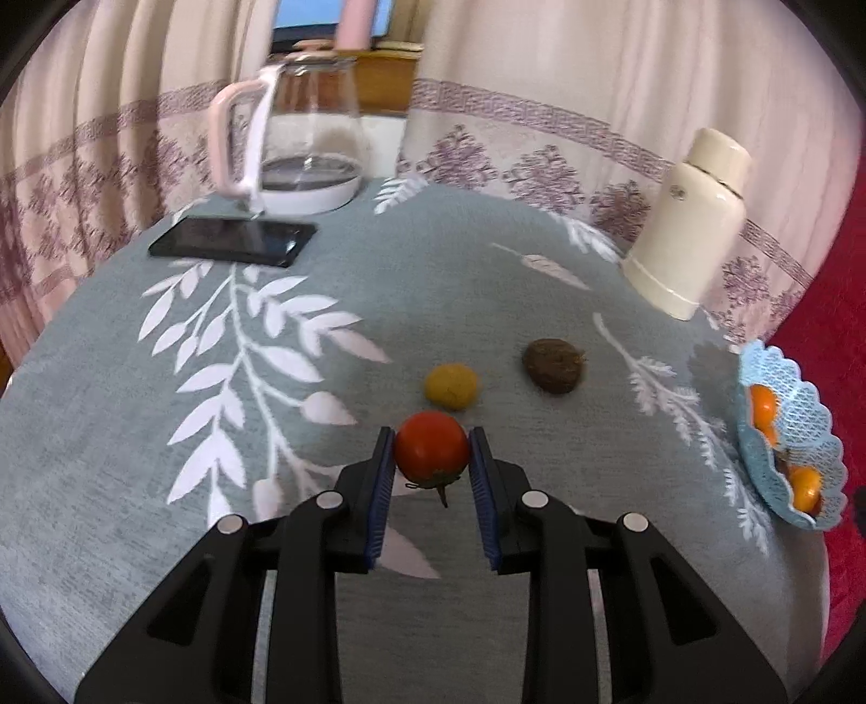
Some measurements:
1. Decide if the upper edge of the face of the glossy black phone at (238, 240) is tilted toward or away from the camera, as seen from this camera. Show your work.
Normal (right, down, forward): [0.21, -0.70, -0.69]
Result: Away
